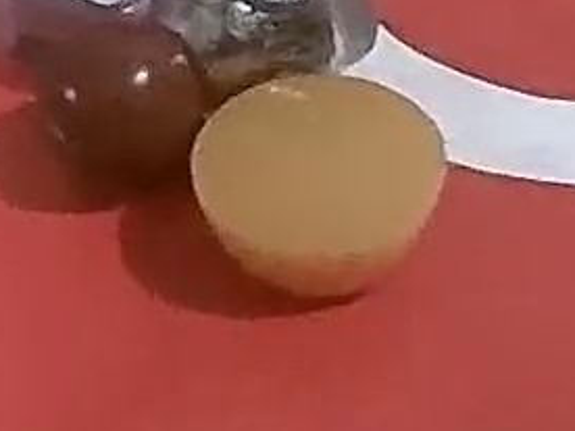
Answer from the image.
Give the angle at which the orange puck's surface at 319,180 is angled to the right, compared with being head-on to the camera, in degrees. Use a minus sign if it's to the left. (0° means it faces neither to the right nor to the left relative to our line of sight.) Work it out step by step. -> Normal (right, down, forward): (0.02, -0.59, -0.81)
Result: 3
